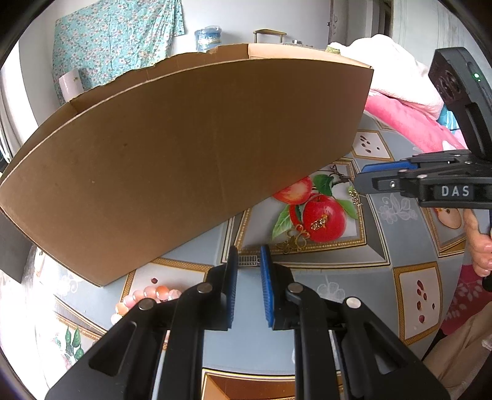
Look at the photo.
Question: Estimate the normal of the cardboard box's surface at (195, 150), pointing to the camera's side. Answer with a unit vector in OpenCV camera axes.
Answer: (0.55, 0.65, -0.52)

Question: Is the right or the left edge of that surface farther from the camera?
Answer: The right edge

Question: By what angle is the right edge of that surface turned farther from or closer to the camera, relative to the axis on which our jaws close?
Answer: 33 degrees farther from the camera

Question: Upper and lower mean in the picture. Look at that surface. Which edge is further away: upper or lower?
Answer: The lower edge

